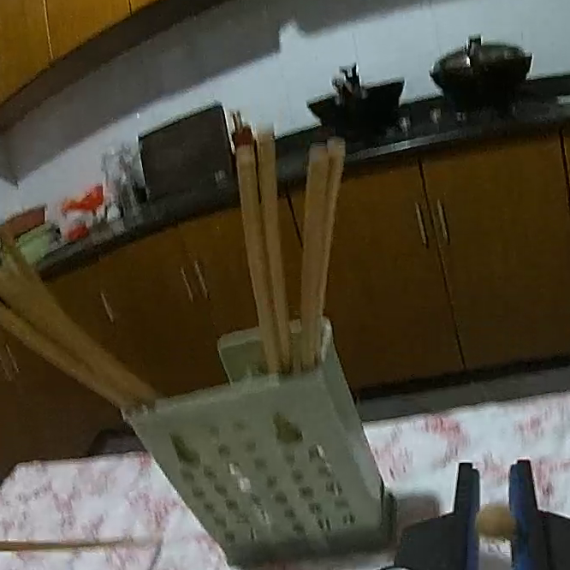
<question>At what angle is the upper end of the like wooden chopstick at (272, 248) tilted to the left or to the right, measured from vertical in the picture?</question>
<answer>6° to the left.</answer>
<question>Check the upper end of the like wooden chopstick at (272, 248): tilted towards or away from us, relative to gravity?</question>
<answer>Towards us.</answer>
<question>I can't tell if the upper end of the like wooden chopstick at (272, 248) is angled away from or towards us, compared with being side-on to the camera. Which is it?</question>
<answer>Towards us.</answer>
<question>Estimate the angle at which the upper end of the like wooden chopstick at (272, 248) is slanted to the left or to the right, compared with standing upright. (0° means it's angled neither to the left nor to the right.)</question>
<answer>10° to the right.</answer>
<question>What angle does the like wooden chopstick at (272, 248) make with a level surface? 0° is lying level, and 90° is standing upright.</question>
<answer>66°.</answer>
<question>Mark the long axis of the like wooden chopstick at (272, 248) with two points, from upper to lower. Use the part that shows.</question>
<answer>(264, 128) and (288, 367)</answer>
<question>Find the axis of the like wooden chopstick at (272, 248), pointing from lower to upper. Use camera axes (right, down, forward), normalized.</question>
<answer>[-0.10, -0.79, -0.60]</answer>
